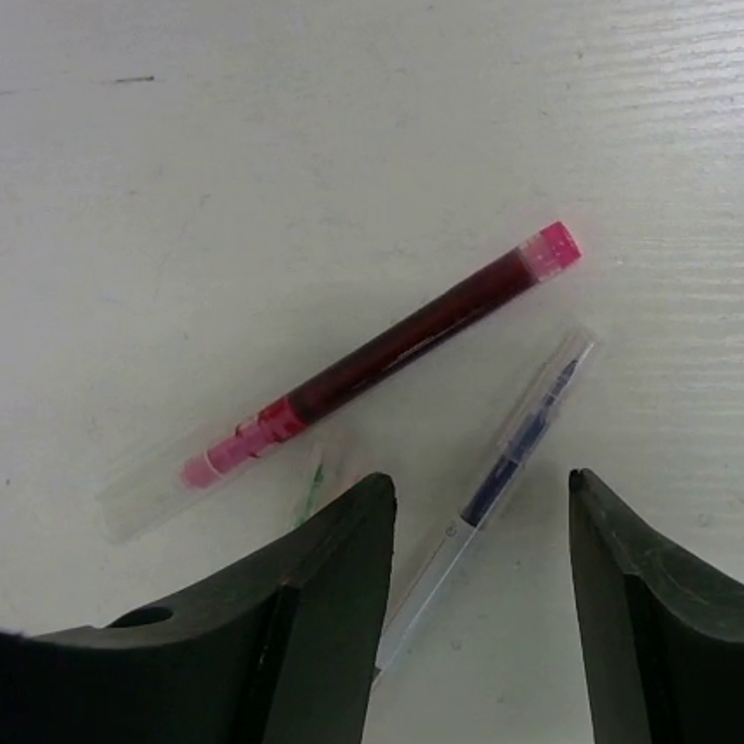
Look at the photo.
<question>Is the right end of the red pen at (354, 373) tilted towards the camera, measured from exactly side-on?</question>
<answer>yep</answer>
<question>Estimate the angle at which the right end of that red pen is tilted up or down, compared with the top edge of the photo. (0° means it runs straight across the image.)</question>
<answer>up by 32°</answer>
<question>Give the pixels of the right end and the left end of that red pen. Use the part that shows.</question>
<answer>(571, 236) and (111, 528)</answer>
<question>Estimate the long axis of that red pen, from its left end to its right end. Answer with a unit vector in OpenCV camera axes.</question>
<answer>(0.77, -0.49, -0.40)</answer>
